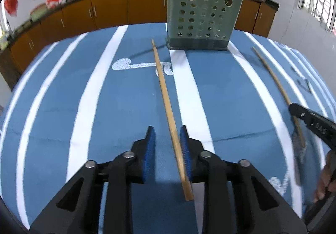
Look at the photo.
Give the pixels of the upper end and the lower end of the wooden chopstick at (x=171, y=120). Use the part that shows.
(x=152, y=39) and (x=189, y=200)
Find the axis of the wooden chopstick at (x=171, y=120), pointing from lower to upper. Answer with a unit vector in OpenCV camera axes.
x=-0.18, y=-0.86, z=0.47
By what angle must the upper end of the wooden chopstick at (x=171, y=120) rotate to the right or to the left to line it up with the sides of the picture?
turn it right by 13 deg
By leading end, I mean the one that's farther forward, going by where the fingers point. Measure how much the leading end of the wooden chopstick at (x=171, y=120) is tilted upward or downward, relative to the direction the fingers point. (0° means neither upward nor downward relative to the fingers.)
up by 37 deg
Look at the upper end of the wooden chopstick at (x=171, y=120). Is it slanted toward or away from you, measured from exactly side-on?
away
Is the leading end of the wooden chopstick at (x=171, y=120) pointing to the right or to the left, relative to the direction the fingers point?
left
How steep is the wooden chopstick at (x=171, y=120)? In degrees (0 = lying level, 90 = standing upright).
1 deg
